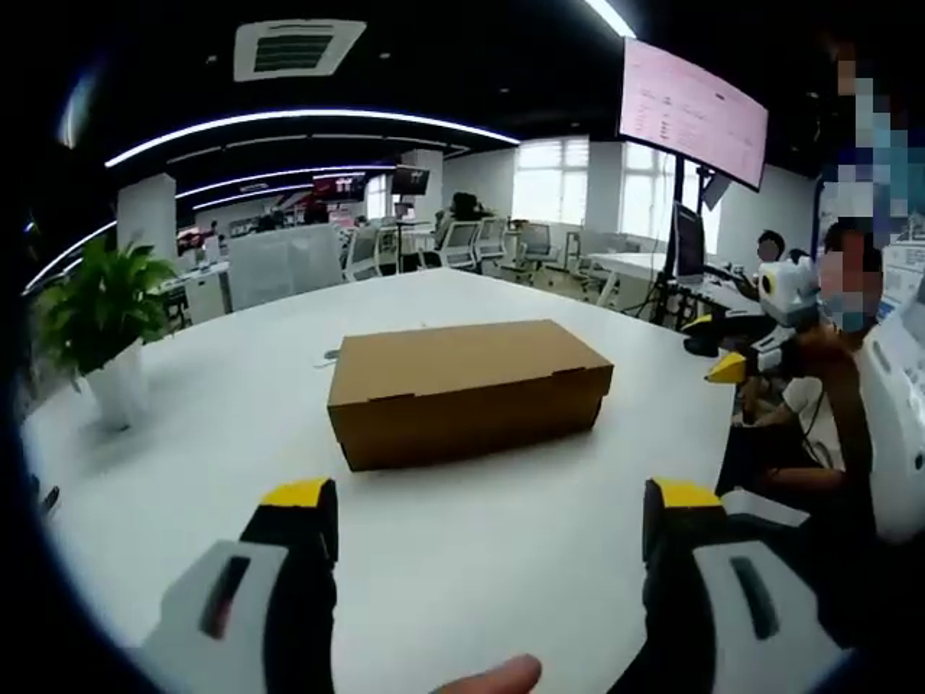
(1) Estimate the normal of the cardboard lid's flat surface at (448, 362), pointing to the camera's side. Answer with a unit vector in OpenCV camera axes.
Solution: [-0.01, -0.90, -0.43]
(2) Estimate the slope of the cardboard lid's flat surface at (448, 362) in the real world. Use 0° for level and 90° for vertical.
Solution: 1°
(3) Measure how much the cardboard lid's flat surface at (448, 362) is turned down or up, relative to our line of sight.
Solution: 62° up
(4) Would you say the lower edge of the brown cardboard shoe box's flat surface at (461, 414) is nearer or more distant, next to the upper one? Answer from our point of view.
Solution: More distant
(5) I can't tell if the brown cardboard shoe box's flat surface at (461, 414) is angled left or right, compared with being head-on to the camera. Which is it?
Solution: Right
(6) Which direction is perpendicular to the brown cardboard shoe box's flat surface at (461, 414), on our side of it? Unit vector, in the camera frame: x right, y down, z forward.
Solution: [0.25, 0.45, -0.86]
